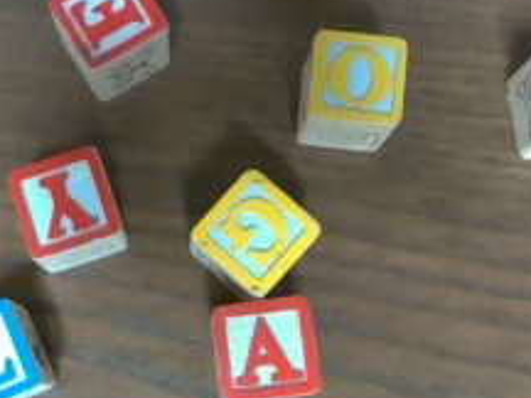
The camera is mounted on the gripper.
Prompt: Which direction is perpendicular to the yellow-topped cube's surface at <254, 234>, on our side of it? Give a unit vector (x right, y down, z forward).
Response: (0.10, -0.23, -0.97)

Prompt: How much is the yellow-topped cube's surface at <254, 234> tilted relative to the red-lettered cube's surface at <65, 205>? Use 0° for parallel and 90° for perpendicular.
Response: 0°

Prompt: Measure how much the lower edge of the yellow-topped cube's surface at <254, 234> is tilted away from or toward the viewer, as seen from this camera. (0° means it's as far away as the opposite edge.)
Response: Toward by 11°

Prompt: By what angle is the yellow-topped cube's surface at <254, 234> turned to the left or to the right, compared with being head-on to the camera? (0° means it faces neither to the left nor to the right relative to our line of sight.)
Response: Right by 5°

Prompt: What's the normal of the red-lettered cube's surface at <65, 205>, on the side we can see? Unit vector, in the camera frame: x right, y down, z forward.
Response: (0.09, -0.23, -0.97)

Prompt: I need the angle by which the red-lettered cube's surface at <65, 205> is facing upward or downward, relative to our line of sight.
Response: Up by 13°

